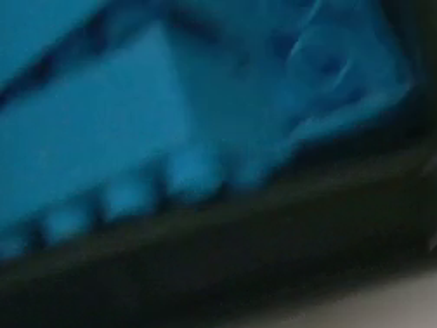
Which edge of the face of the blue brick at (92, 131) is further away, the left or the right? left
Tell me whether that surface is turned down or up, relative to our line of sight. up
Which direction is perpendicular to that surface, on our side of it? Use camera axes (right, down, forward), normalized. (-0.58, -0.16, -0.80)
